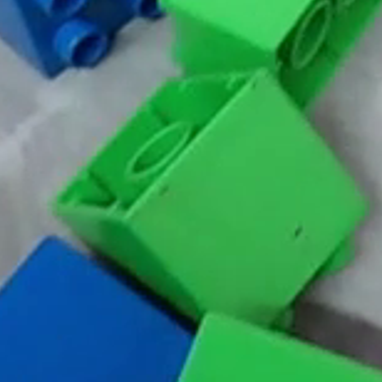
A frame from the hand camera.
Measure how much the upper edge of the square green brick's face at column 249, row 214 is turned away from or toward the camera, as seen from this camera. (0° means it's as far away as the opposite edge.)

3 degrees toward the camera

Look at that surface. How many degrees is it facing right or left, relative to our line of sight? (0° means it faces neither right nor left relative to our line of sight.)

28 degrees right

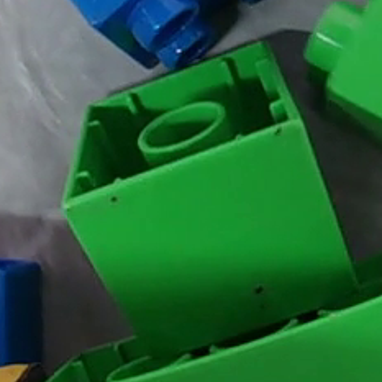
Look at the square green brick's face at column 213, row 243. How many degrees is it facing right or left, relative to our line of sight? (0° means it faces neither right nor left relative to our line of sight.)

1 degree left

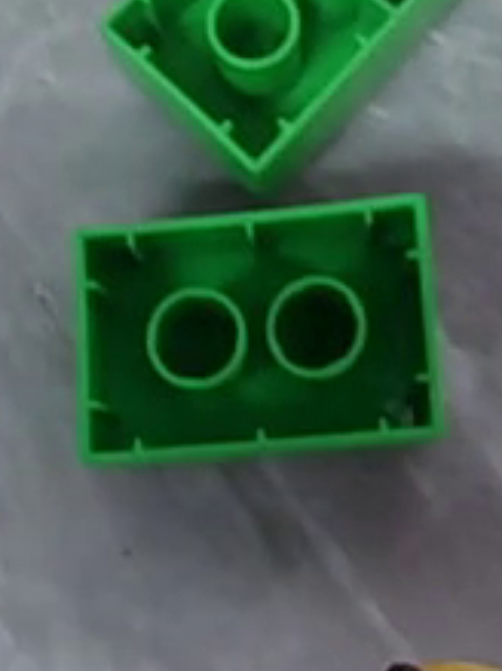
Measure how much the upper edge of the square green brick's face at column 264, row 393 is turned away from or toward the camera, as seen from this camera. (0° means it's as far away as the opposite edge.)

2 degrees away from the camera

